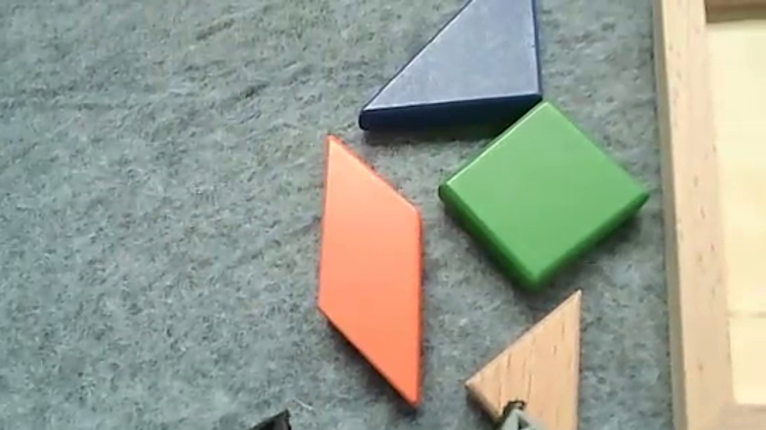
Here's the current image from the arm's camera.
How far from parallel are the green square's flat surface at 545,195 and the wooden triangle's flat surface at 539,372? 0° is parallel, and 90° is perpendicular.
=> 1 deg
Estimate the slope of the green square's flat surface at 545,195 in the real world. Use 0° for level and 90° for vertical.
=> 0 deg
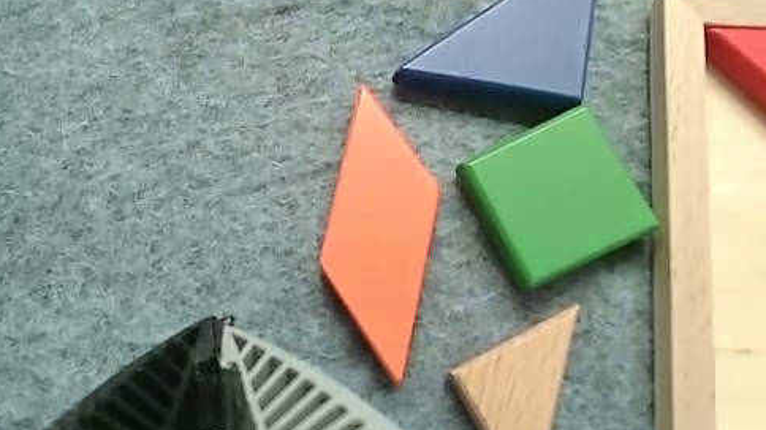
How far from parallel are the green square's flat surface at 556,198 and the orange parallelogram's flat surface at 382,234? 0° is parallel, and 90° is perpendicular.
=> 1 deg
